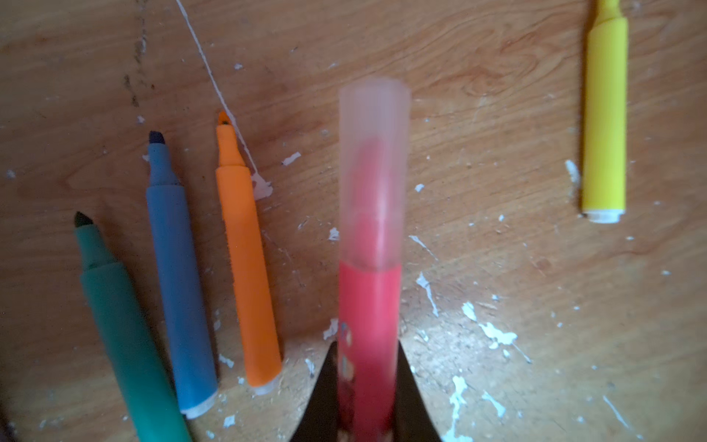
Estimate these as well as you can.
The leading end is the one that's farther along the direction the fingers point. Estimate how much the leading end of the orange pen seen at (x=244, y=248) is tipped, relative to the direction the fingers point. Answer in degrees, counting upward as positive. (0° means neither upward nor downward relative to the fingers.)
61
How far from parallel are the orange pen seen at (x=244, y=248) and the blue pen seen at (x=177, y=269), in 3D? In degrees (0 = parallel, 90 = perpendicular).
1 degree.
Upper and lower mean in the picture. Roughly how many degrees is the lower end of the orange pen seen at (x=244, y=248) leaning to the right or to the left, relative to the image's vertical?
9 degrees to the right.
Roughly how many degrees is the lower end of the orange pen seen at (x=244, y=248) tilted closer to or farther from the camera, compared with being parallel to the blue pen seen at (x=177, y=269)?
1 degree closer to the camera.
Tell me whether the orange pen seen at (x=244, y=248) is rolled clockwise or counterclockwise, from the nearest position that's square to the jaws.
Counterclockwise.
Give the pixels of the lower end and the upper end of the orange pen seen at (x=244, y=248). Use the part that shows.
(x=267, y=392) and (x=223, y=111)
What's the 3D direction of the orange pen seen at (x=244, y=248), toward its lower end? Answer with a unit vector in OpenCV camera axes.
x=0.18, y=0.98, z=-0.01
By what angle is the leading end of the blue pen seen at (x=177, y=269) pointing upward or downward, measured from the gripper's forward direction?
62 degrees upward.
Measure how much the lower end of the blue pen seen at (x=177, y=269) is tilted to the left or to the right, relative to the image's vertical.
9 degrees to the right.
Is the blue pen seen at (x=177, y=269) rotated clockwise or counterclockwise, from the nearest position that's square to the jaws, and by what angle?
12 degrees counterclockwise.
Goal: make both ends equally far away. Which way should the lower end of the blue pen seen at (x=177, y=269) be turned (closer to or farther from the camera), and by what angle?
Turn it 3 degrees closer to the camera.
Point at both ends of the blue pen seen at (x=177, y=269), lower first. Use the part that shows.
(x=200, y=415) and (x=156, y=131)
